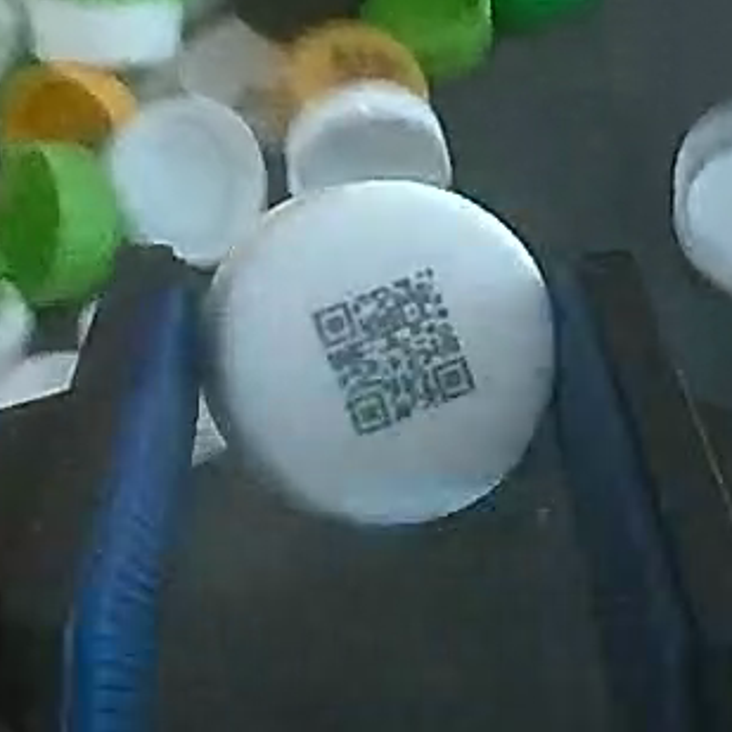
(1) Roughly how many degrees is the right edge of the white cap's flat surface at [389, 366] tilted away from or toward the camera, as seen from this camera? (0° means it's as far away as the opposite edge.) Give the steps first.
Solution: Normal (right, down, forward): [-0.01, 0.06, -1.00]
Result: 1° away from the camera.
